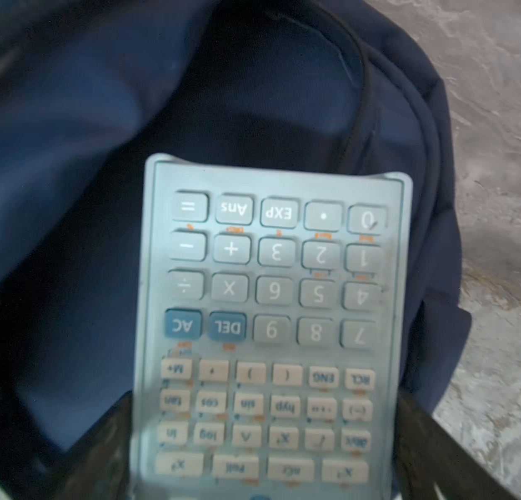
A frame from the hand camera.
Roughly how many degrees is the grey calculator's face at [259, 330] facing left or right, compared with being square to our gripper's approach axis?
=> Right by 4 degrees
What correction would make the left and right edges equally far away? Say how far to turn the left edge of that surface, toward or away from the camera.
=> Turn it away from the camera by 4 degrees
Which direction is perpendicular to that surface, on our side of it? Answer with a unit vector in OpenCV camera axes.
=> x=0.07, y=0.03, z=-1.00
